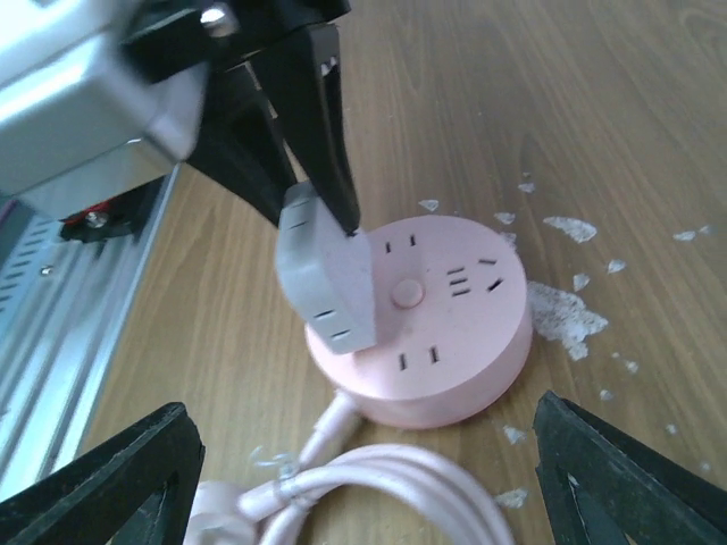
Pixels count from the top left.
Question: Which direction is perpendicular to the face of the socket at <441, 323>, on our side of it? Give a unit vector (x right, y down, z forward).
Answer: x=-0.27, y=-0.61, z=-0.75

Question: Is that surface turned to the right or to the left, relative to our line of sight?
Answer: left

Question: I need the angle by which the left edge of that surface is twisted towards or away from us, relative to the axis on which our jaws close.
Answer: 15 degrees away

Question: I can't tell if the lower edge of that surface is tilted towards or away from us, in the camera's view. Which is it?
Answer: towards

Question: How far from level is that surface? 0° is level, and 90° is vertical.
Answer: 2 degrees

